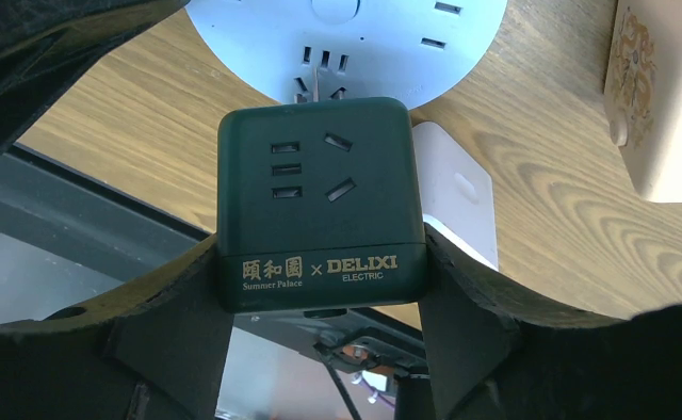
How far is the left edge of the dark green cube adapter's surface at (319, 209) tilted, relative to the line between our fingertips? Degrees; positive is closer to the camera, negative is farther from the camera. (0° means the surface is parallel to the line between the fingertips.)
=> -1
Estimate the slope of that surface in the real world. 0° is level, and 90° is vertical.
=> 62 degrees
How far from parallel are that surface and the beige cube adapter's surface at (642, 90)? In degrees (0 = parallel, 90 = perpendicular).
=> 73 degrees
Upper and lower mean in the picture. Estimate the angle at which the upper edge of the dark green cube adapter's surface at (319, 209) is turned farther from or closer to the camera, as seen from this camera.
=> Farther from the camera by 10 degrees
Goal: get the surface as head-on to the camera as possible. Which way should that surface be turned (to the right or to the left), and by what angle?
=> Turn it to the right by 5 degrees
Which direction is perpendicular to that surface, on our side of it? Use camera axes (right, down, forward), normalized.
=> [-0.03, -0.18, -0.98]
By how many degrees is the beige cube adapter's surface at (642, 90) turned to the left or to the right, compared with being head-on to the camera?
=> To the left by 72 degrees
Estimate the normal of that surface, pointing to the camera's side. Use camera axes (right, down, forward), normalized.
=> [-0.95, 0.05, 0.32]
